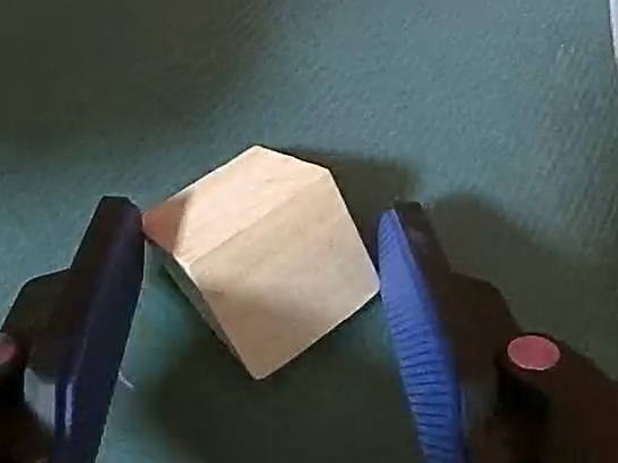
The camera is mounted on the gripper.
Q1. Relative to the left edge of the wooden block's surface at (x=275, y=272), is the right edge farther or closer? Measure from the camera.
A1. farther

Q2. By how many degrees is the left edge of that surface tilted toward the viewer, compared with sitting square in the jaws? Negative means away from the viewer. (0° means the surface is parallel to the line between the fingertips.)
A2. 22

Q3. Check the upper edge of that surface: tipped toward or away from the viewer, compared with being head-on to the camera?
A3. toward

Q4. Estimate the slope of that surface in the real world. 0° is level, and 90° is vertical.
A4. 45 degrees

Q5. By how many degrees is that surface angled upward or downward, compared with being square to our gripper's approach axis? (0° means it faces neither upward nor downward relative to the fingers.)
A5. up by 15 degrees

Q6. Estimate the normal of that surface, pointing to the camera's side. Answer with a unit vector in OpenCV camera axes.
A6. [0.44, 0.26, -0.86]

